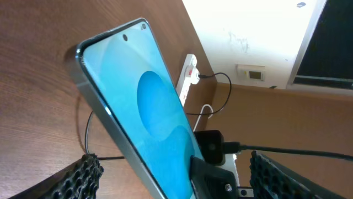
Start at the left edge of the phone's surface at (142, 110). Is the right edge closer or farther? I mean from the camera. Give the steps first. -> Normal (right, down, forward): (0.90, -0.17, -0.41)
Result: farther
